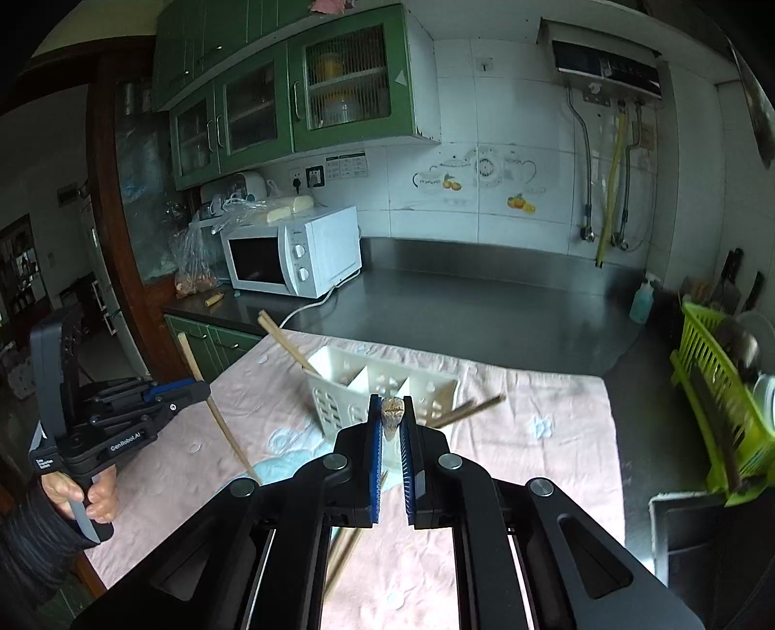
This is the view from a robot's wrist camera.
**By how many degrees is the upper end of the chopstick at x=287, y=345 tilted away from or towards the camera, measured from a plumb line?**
4° away from the camera

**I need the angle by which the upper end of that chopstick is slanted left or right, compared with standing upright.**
27° left

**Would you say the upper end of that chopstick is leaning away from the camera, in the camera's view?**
no

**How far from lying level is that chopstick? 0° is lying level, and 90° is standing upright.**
63°

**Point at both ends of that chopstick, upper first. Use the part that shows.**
x=258, y=313 and x=318, y=376

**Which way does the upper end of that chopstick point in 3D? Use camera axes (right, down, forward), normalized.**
(-0.49, -0.71, -0.51)

